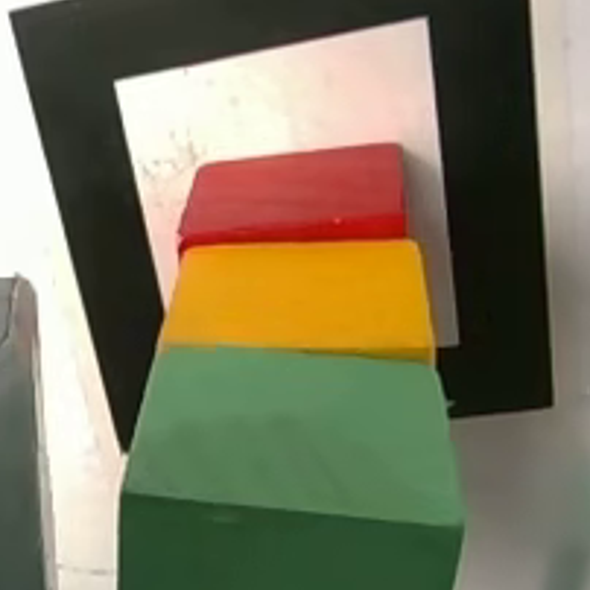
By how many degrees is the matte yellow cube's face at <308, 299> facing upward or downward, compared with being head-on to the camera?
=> 64° up
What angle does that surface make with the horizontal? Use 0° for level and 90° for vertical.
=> 88°
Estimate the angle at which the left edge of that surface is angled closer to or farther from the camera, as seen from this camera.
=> 1° farther
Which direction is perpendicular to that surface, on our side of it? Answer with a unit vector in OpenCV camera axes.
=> [-0.01, -0.90, -0.44]
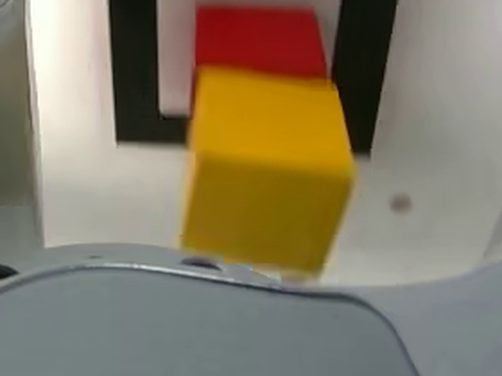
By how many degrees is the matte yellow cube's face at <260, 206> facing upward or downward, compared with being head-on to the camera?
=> 42° down
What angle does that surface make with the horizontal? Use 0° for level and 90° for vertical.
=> 3°
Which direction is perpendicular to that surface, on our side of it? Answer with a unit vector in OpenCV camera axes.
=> [0.03, 0.65, -0.76]
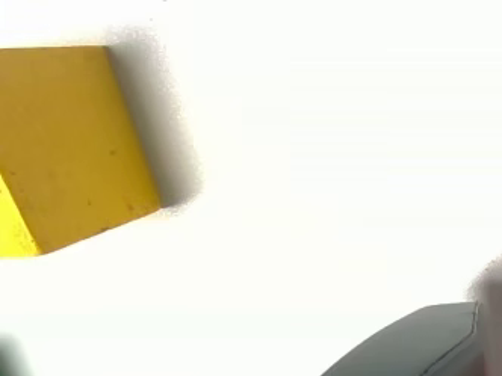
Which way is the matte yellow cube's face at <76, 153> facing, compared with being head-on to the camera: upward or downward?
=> up
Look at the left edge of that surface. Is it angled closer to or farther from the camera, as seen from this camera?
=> closer
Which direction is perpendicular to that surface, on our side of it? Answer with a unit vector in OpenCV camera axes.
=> [0.81, -0.10, -0.57]
